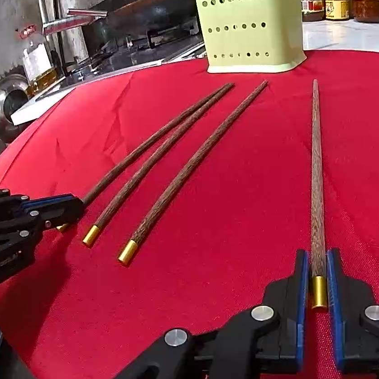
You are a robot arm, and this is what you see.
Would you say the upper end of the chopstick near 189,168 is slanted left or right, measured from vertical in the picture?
Right
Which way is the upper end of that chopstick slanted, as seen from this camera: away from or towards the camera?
Away
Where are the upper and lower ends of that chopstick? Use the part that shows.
267,81 and 121,263
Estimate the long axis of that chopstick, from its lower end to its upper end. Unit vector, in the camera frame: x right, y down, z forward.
x=0.51, y=-0.67, z=0.54
